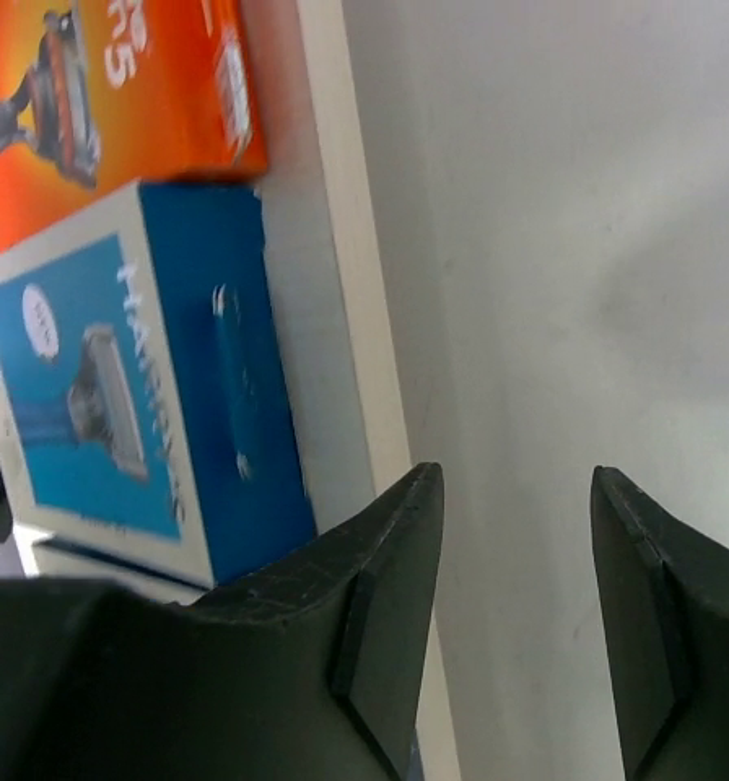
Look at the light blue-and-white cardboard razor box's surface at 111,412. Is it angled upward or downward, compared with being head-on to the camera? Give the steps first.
Normal (right, down, forward): x=-0.76, y=0.17, z=-0.62
Result: Downward.
